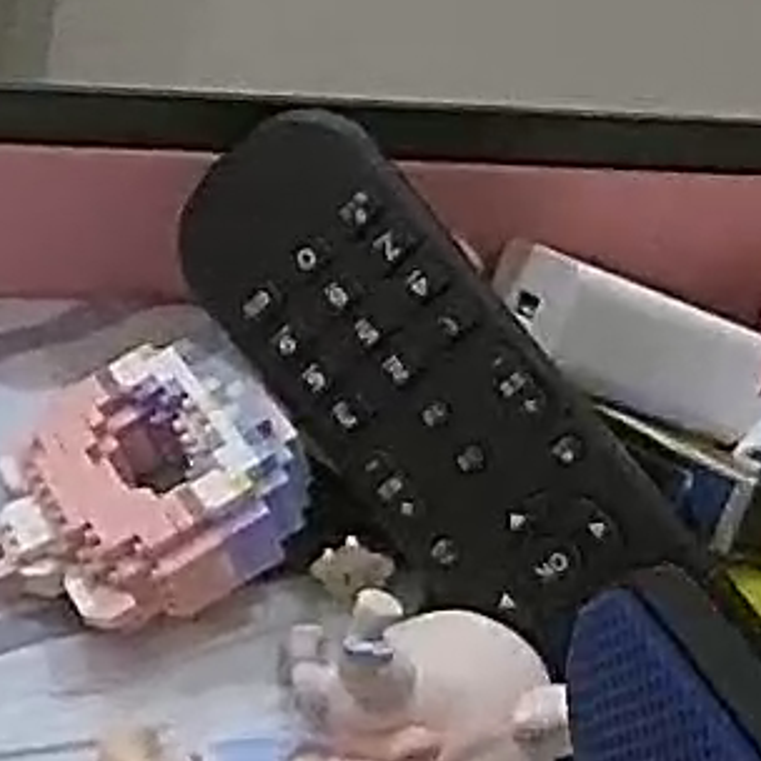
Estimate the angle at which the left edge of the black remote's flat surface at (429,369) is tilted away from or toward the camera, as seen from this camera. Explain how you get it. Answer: Normal (right, down, forward): (-0.27, 0.03, -0.96)
Result: away from the camera by 14 degrees
